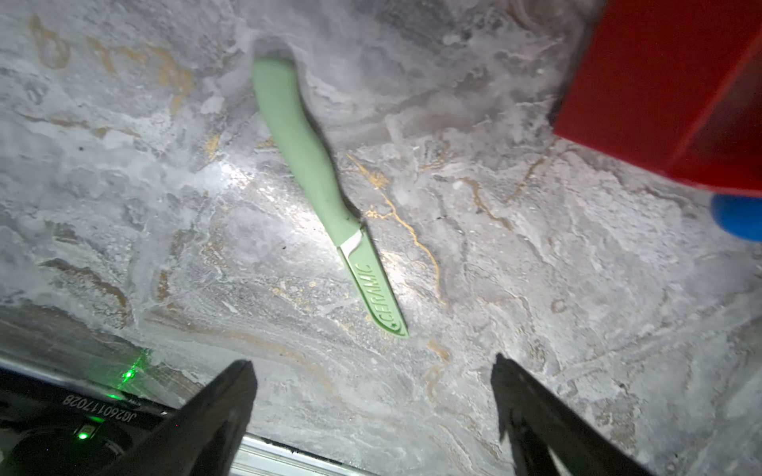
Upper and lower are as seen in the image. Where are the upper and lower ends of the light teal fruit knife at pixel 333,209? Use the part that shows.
254,59 and 402,339
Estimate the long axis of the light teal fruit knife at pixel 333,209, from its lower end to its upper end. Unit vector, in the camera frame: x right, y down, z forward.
x=-0.38, y=-0.77, z=-0.51
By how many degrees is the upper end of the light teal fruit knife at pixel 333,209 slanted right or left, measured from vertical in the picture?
Left by 28°.
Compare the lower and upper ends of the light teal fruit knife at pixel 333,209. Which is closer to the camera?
Upper.
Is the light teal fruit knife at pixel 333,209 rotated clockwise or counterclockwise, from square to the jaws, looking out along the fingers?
Counterclockwise.
